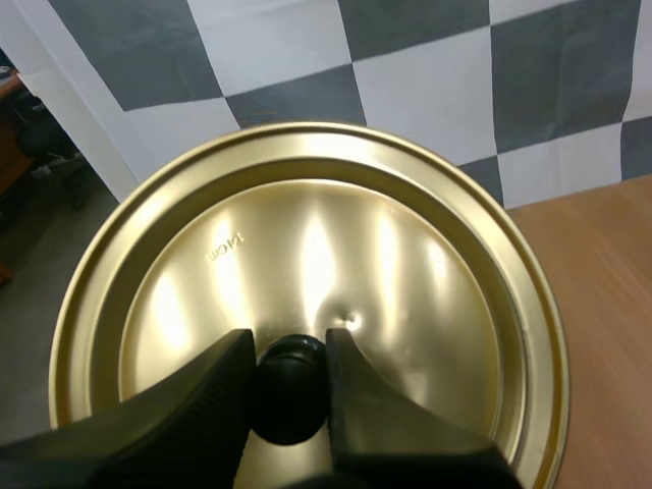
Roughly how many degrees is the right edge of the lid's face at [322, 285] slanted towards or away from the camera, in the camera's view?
4° towards

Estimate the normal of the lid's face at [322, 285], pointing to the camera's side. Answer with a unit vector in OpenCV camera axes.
x=-0.07, y=-0.14, z=-0.99

